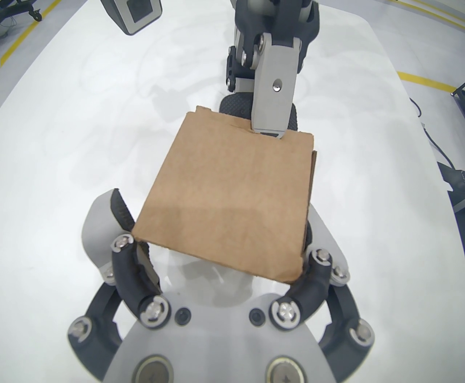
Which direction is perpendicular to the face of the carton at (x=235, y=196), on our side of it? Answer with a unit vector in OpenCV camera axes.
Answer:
(0.12, -0.36, -0.93)
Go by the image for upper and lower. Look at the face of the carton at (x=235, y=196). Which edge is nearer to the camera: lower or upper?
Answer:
the lower edge
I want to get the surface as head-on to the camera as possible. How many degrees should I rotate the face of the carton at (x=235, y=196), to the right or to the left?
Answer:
turn it to the left by 8°
